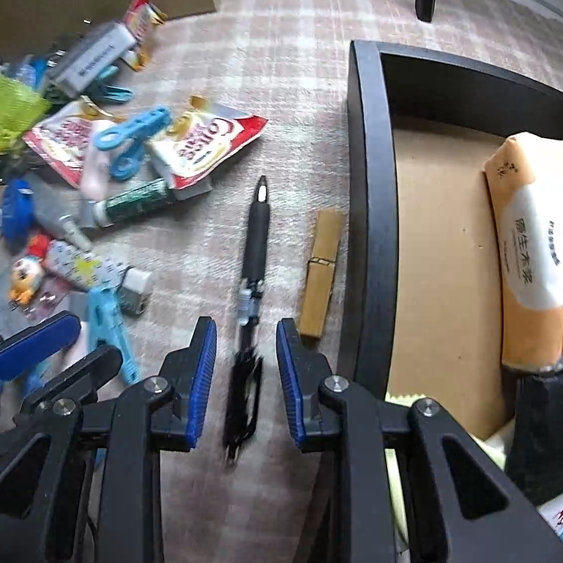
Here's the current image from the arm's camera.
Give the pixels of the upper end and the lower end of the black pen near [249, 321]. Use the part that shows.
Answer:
[260, 175] and [237, 465]
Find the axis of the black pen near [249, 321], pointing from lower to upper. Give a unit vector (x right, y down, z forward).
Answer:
[0.07, -1.00, 0.05]
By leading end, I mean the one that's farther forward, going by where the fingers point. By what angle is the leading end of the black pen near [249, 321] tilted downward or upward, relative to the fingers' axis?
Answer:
upward by 66 degrees
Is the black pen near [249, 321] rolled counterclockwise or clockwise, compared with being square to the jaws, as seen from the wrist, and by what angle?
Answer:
clockwise by 5 degrees
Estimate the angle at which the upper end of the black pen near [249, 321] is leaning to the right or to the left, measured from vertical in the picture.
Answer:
to the right by 5 degrees
